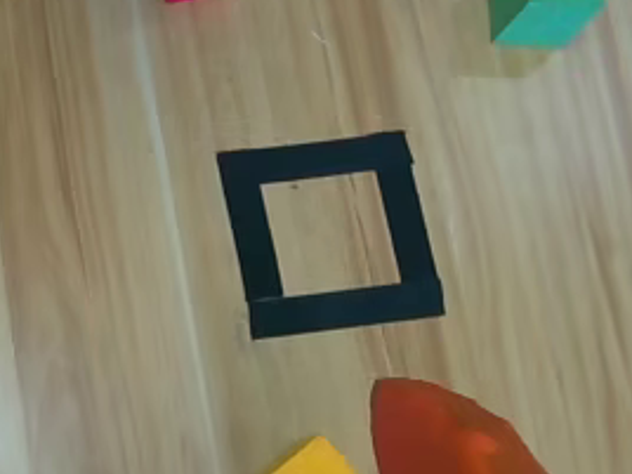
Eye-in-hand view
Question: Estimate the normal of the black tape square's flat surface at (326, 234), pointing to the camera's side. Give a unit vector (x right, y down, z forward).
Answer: [0.27, -0.31, -0.91]

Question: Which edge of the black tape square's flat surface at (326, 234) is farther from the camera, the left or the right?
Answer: right

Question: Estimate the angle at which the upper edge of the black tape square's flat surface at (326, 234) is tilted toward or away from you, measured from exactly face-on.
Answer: away by 19°

